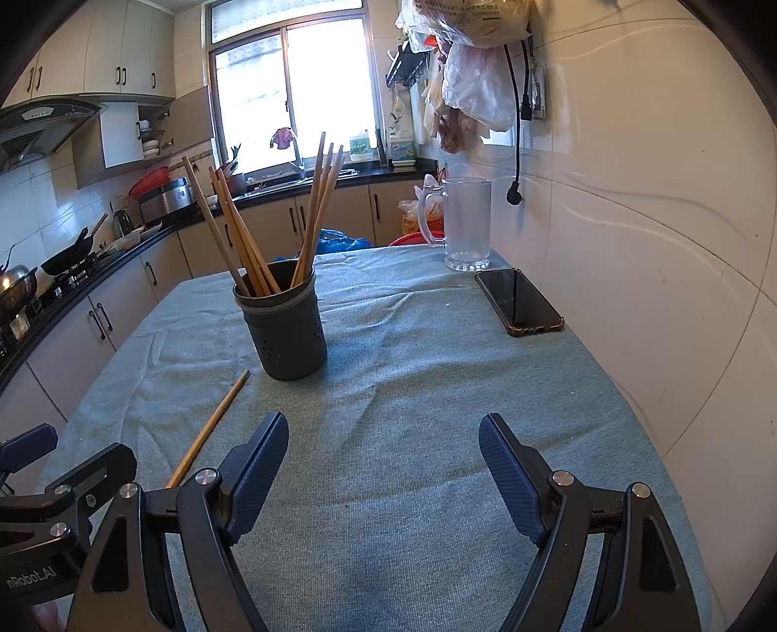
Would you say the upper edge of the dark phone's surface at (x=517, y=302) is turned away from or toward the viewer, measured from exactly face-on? Away.
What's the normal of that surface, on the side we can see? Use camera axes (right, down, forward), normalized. [-0.13, -0.83, -0.54]
